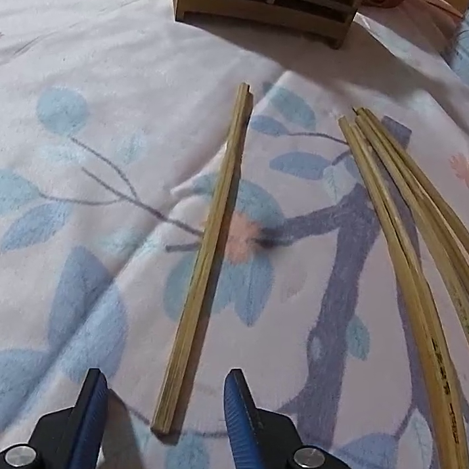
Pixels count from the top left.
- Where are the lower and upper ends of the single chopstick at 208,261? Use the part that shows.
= 162,437 and 248,84
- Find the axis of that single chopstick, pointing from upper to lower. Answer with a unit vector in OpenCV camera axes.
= [-0.16, 0.77, -0.61]
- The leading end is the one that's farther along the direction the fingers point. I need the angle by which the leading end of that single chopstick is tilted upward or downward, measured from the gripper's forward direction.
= 45° upward.
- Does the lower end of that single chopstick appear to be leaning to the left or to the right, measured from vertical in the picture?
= To the left.
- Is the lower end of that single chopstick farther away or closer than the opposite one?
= Closer.
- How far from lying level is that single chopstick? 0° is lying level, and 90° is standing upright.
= 0°.
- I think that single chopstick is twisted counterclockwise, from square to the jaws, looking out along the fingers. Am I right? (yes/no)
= No.
